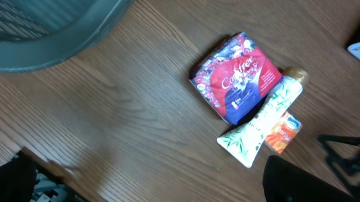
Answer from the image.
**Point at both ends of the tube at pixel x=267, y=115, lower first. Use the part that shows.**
x=234, y=156 and x=304, y=70

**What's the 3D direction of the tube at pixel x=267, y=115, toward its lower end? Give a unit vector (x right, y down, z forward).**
x=-0.64, y=0.76, z=-0.11

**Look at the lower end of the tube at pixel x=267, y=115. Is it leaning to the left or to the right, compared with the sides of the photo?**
left

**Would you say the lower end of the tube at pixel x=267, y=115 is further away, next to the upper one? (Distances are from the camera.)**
no

